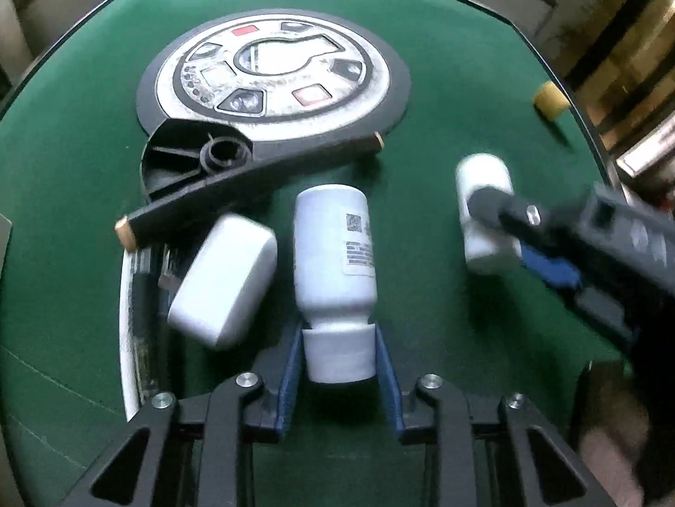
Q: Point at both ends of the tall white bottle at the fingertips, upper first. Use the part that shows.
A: (328, 184) and (343, 385)
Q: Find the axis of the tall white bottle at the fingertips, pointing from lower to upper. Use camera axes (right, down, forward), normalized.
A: x=-0.07, y=-0.97, z=0.22
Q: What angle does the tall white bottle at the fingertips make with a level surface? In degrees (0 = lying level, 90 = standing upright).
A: 5°
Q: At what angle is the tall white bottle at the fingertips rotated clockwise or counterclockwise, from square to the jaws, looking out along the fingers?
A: 5° counterclockwise
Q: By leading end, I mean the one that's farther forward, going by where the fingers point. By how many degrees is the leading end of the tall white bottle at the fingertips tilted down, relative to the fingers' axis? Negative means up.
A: -62
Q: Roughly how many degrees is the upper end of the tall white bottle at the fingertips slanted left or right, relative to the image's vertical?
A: 4° left
